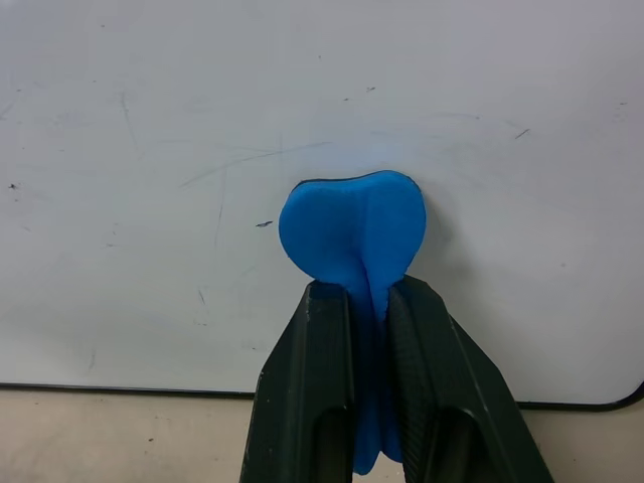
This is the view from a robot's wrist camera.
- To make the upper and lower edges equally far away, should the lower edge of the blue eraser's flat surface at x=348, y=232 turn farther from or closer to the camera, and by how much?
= Turn it 11° closer to the camera
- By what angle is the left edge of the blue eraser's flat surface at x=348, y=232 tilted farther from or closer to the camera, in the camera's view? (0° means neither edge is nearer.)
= 6° closer
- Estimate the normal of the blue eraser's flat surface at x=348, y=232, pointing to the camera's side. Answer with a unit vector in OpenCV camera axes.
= [0.04, 0.21, -0.98]
